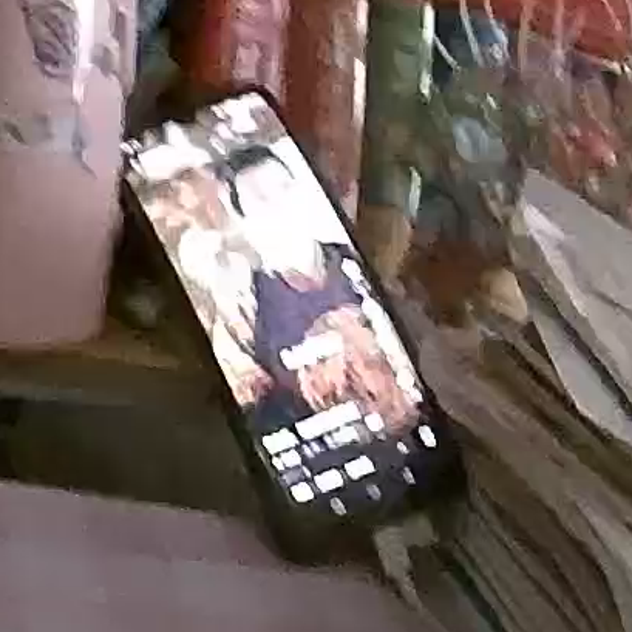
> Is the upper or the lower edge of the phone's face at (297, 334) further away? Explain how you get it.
Normal (right, down, forward): (0.20, -0.41, -0.89)
Result: Upper.
